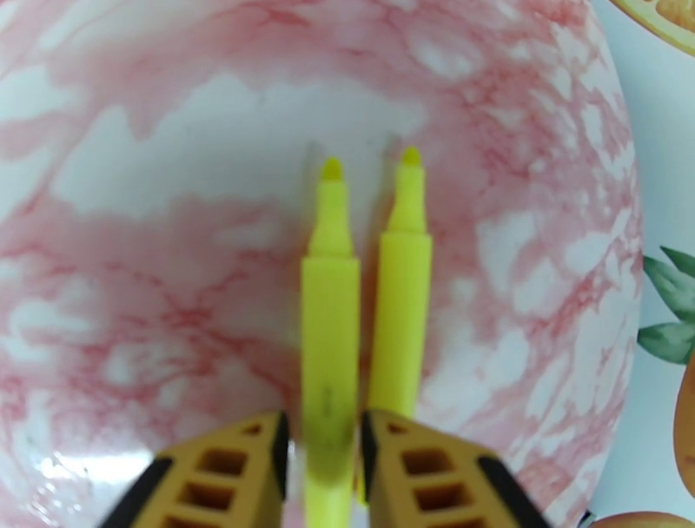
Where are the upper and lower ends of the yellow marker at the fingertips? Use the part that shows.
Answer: (333, 158) and (326, 527)
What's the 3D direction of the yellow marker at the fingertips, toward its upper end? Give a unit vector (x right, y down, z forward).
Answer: [0.02, -1.00, -0.04]
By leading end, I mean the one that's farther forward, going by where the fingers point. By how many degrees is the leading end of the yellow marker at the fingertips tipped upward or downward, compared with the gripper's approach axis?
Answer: 63° upward
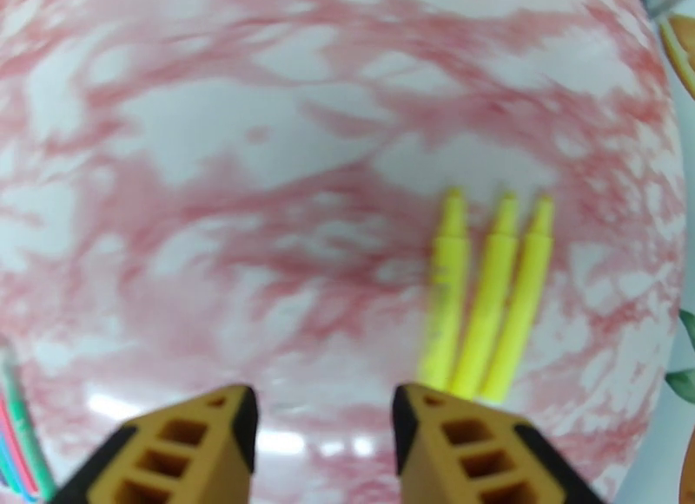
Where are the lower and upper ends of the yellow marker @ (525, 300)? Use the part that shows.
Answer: (491, 400) and (546, 196)
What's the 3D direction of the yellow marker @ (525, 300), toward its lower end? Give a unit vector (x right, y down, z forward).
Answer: [-0.29, 0.95, -0.06]
